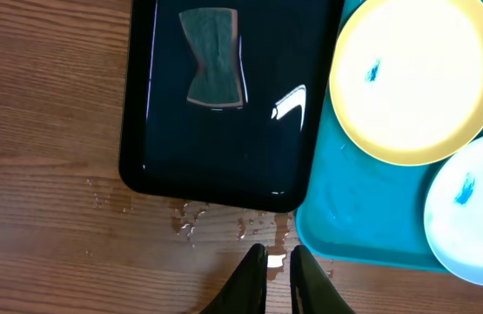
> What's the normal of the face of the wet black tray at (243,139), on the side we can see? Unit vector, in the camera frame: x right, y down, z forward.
(-0.07, 0.20, -0.98)
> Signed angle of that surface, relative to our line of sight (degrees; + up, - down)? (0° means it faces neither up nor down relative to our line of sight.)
-8
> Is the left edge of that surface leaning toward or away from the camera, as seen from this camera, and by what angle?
away by 4°
